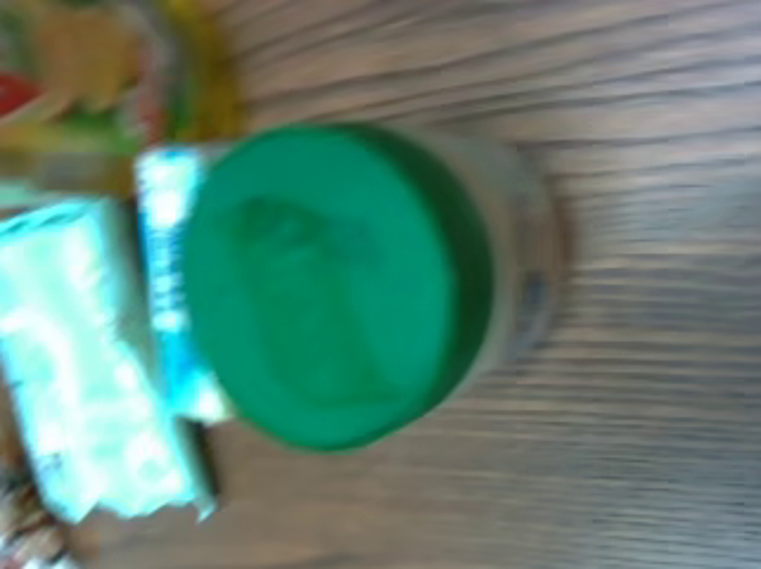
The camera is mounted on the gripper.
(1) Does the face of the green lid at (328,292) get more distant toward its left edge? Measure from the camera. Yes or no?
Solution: Yes.
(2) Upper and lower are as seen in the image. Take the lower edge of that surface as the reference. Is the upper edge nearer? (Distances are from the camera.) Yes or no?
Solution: Yes.
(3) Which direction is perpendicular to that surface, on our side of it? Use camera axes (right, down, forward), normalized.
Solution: [-0.45, 0.14, -0.88]
